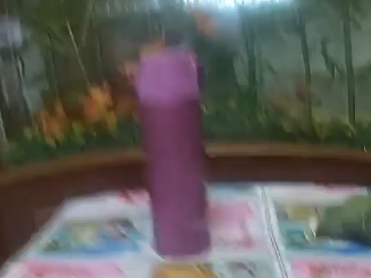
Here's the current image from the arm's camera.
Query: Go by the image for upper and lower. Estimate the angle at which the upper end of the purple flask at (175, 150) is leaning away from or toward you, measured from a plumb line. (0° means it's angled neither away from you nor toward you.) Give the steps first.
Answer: Ends: upper (163, 47); lower (185, 256)
Axis, lower to upper (right, down, forward): [-0.08, -0.98, -0.16]
Up: [-0.08, -0.99, -0.12]
Result: 2° toward
